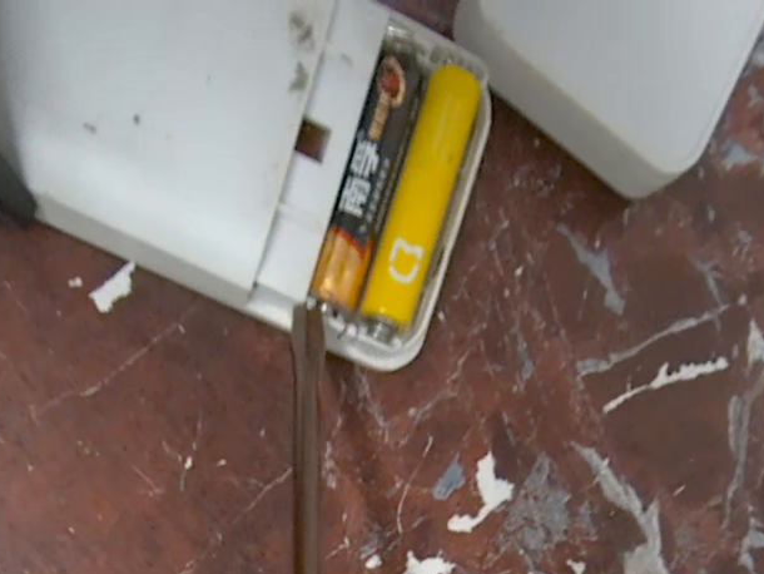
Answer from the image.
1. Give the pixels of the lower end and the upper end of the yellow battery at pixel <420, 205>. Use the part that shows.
<382, 324> and <463, 68>
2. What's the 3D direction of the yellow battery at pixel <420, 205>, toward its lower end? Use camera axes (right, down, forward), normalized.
[-0.32, 0.89, -0.33]
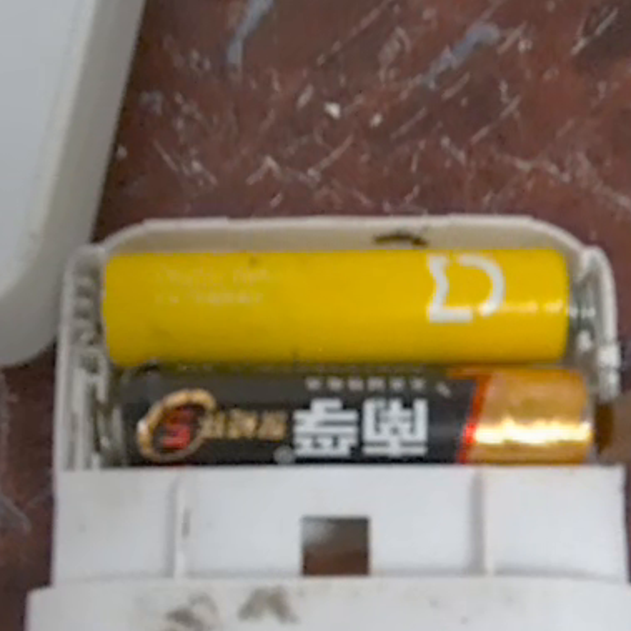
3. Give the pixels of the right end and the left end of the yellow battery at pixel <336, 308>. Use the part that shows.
<570, 304> and <102, 312>
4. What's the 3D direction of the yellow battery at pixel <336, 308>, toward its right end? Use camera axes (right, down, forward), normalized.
[1.00, -0.02, -0.05]
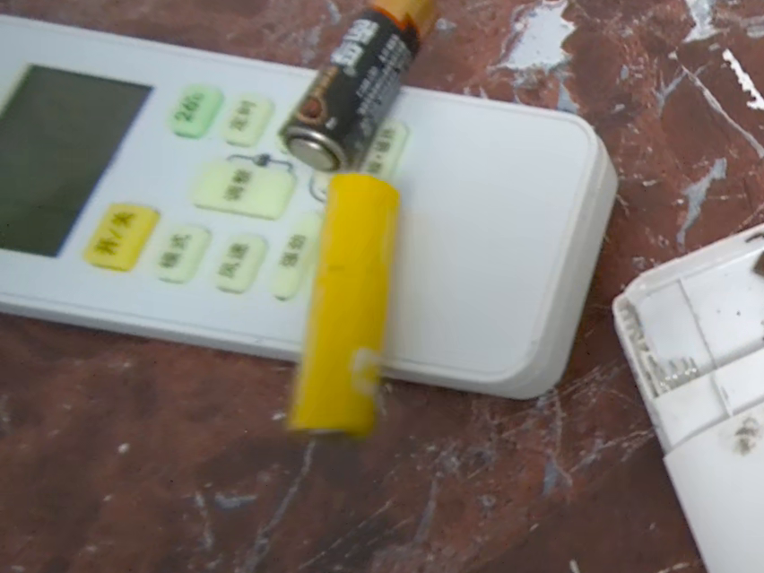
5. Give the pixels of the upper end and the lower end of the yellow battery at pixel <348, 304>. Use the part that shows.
<364, 174> and <331, 435>
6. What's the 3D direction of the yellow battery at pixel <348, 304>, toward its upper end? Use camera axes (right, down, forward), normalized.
[0.13, -0.96, 0.25]
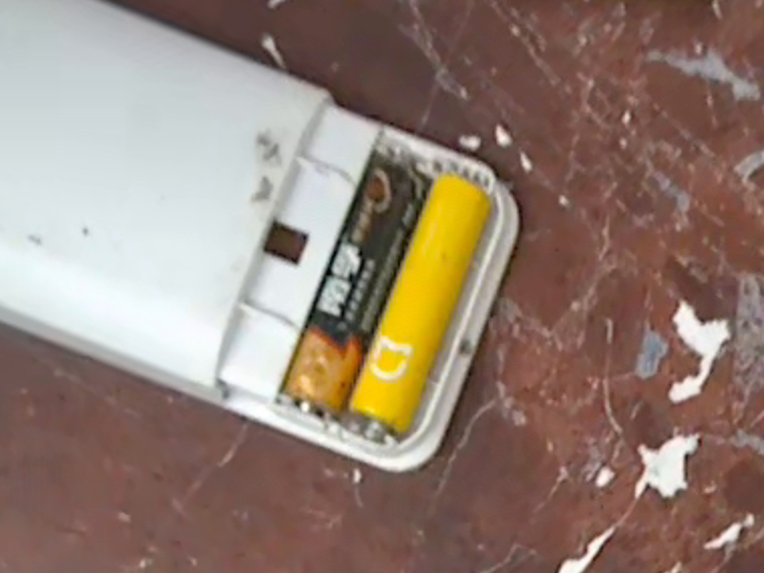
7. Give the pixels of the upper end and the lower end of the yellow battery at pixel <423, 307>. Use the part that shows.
<468, 181> and <378, 431>
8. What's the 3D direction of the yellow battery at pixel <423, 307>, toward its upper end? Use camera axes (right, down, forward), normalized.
[0.37, -0.89, 0.27]
